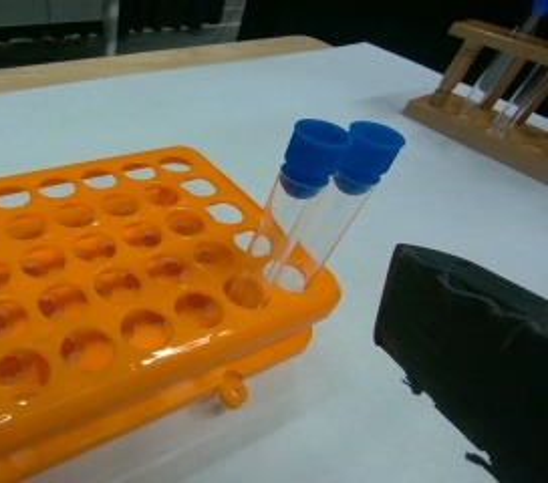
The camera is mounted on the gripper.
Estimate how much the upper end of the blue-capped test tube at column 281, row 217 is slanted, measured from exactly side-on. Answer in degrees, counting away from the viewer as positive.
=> -41
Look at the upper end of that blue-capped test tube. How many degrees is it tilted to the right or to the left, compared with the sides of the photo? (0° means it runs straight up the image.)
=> 27 degrees to the right
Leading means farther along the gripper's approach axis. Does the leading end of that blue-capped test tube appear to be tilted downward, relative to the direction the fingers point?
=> yes
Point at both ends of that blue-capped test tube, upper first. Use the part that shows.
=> column 330, row 124 and column 236, row 303
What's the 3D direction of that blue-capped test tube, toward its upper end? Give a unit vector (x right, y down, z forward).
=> (0.33, -0.66, -0.67)
